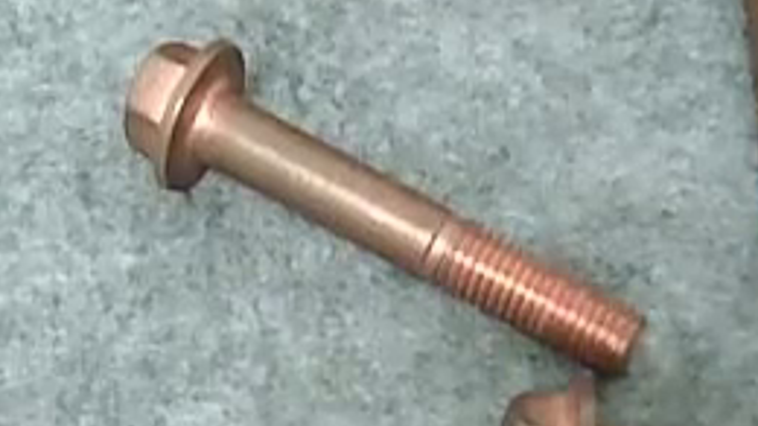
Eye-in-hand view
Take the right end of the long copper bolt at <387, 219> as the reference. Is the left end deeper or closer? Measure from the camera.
deeper

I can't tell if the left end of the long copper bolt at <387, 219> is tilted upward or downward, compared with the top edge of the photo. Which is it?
upward

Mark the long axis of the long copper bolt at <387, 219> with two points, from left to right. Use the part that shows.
<132, 81> and <631, 350>

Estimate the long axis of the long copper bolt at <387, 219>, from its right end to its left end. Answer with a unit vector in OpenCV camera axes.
x=-0.86, y=-0.45, z=0.23

